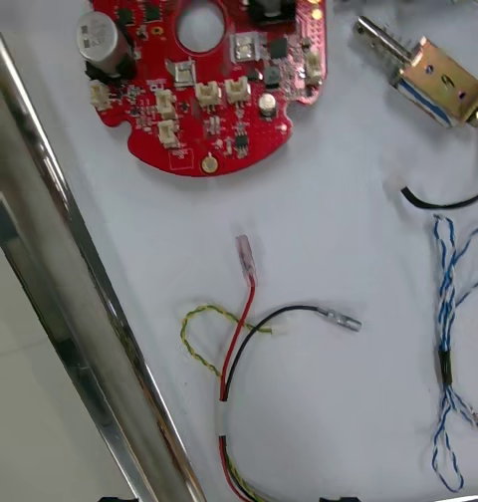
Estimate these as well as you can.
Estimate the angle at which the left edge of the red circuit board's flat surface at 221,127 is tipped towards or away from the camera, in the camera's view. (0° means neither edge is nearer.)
9 degrees away
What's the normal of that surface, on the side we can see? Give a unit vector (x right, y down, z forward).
[-0.11, 0.01, -0.99]
